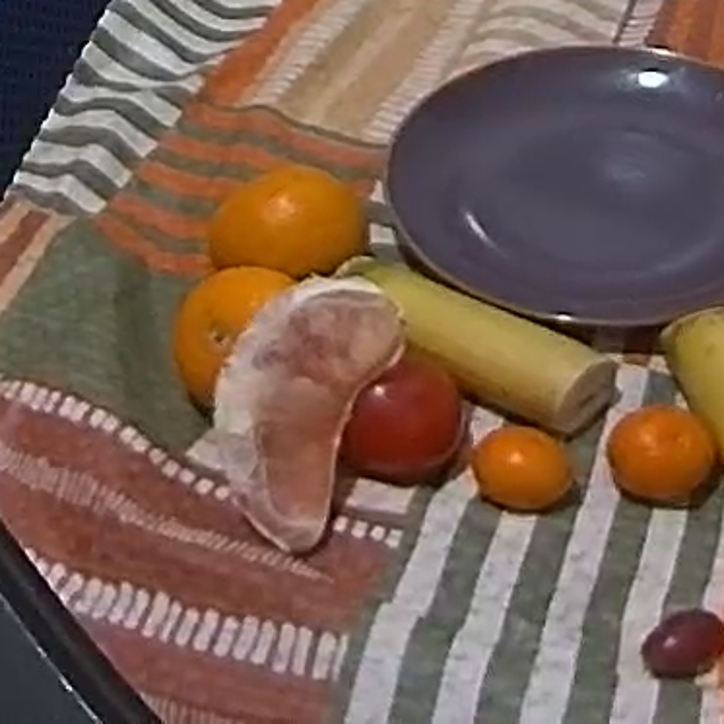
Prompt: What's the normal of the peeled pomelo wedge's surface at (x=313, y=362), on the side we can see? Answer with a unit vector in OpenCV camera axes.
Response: [-0.04, 0.07, -1.00]

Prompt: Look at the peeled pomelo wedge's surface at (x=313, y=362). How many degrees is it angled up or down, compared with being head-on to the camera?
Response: 4° down

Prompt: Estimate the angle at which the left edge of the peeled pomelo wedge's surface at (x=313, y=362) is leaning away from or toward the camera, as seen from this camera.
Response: 5° away from the camera

